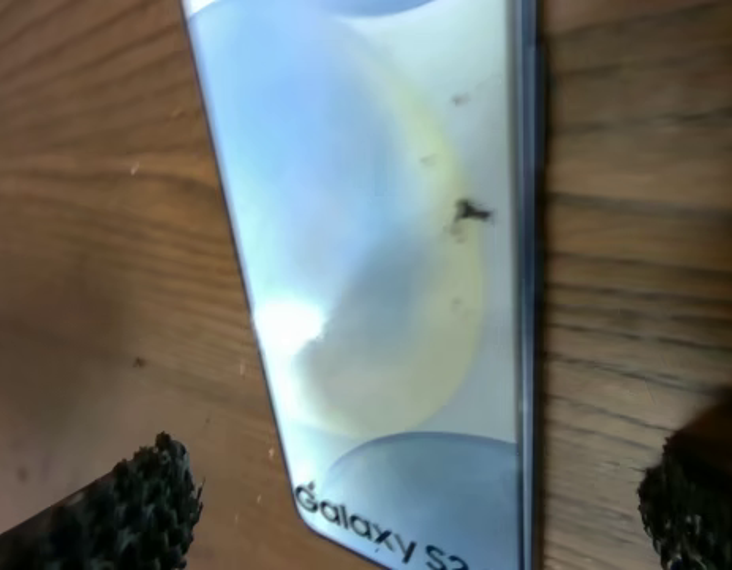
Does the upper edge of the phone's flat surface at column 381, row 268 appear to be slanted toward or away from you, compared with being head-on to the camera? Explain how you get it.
Normal (right, down, forward): x=-0.59, y=0.37, z=-0.72
Result: Toward

